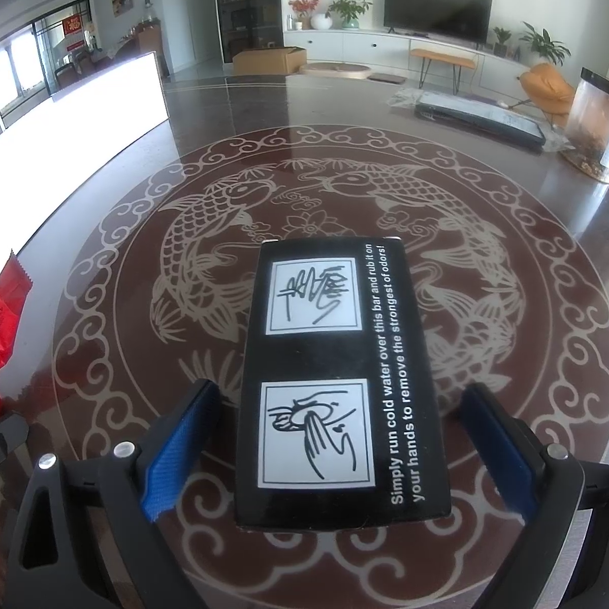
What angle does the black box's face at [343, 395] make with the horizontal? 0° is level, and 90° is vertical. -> 0 deg
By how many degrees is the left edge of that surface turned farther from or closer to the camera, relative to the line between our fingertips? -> 0 deg
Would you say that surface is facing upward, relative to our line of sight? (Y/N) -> Y
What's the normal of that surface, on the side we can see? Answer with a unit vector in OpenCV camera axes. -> [-0.08, -0.57, -0.82]
